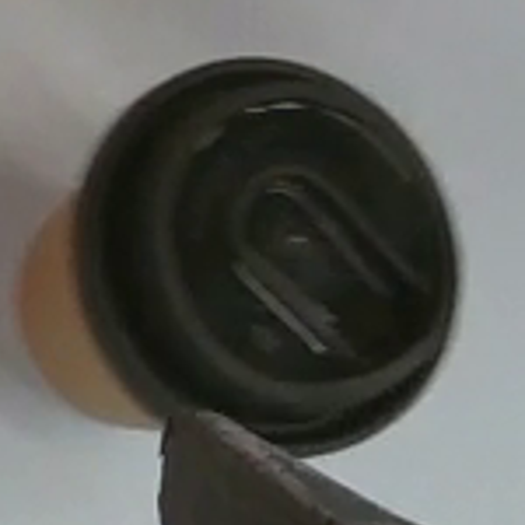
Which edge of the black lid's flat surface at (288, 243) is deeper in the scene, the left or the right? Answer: The right edge
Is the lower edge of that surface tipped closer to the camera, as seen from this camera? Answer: Yes
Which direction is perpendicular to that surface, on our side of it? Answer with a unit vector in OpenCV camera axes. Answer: (0.47, -0.20, -0.86)
